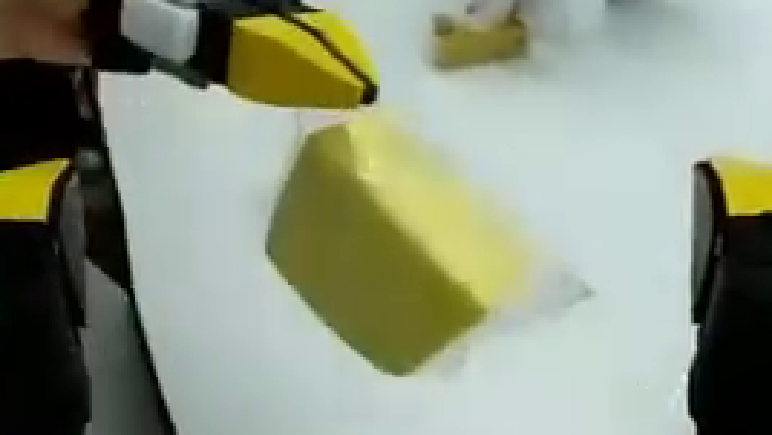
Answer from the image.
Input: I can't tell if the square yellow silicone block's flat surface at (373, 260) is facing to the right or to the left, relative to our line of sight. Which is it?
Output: to the left
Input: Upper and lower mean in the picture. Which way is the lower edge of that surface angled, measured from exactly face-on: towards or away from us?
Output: away from us
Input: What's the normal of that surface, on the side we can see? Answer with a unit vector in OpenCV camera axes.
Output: [-0.64, 0.33, -0.69]
